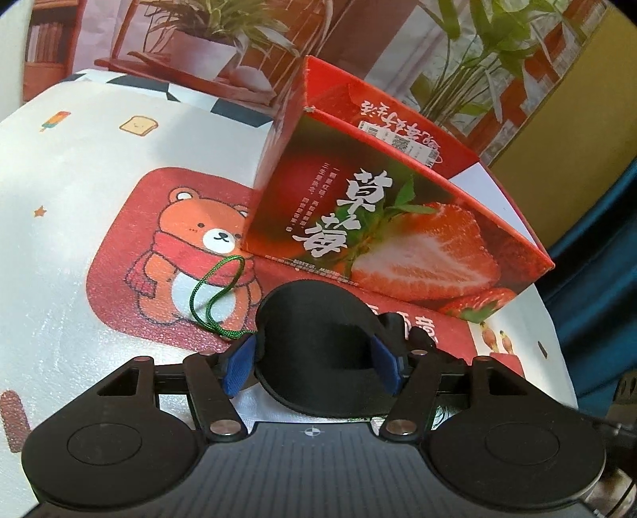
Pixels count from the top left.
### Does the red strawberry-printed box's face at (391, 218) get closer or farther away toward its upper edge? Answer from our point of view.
closer

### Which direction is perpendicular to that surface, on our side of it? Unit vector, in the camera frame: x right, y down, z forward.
(0.01, 0.73, -0.69)

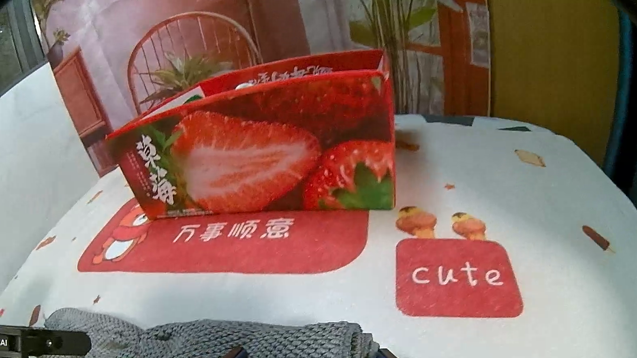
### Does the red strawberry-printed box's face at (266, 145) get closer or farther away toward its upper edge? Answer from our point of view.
closer

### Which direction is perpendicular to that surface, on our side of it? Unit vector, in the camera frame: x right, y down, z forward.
(-0.21, 0.50, -0.84)

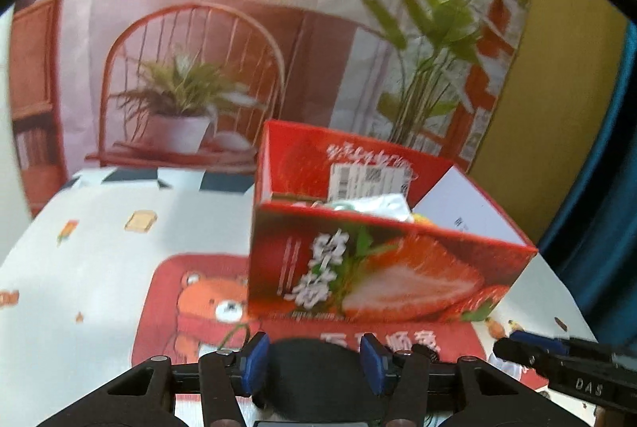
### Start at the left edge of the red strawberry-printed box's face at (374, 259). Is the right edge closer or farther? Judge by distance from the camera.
farther

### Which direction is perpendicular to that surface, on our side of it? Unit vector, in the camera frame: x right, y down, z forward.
(0.11, 0.54, -0.84)

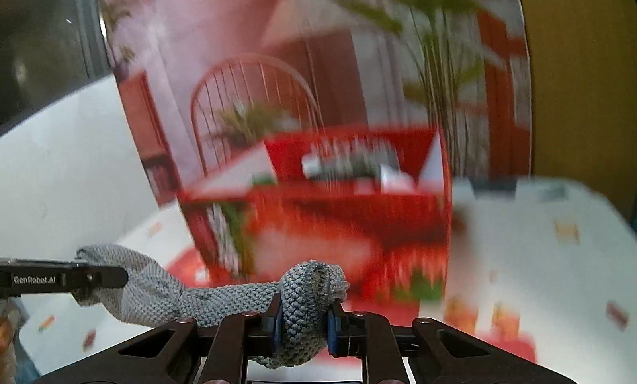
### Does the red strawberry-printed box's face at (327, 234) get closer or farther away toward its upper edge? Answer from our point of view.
closer

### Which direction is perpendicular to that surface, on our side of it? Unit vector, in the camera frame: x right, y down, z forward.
(-0.35, 0.43, -0.83)

